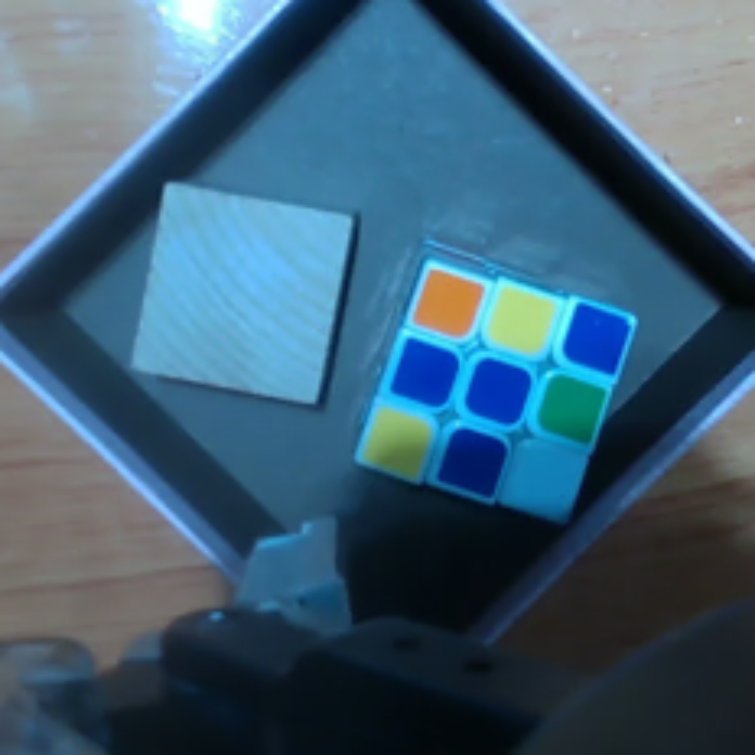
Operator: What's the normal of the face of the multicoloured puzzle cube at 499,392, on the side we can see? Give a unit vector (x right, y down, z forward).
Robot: (-0.01, 0.15, -0.99)
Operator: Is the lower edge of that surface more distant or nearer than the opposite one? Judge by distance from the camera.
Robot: more distant
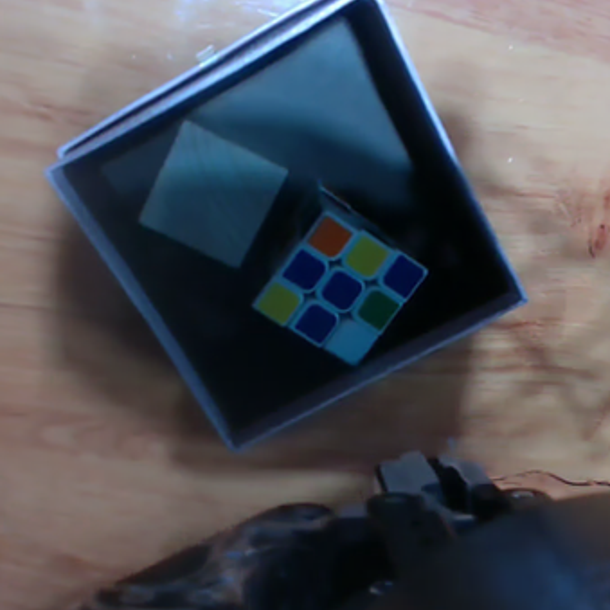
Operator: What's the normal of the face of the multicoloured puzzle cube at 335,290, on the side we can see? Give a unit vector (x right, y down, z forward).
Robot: (0.08, 0.32, -0.94)
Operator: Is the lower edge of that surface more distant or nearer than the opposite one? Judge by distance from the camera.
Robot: more distant
